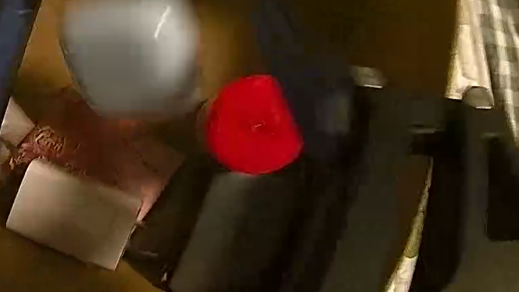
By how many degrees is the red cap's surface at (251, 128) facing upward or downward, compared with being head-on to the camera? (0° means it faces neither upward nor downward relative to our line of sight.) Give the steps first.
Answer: Normal (right, down, forward): (0.15, 0.05, -0.99)
Result: 0 degrees
